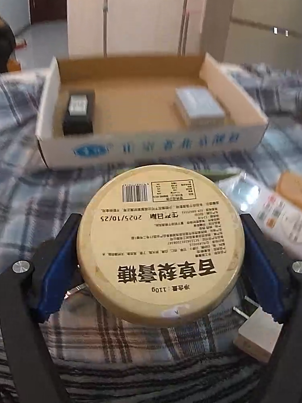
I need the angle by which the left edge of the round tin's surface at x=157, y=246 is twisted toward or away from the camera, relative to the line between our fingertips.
toward by 2 degrees
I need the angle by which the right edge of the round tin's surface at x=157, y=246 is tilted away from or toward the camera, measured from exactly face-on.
away by 3 degrees
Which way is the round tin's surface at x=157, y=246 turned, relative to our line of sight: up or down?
up
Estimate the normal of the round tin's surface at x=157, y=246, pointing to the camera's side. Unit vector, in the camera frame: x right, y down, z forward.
[0.02, -0.45, -0.89]
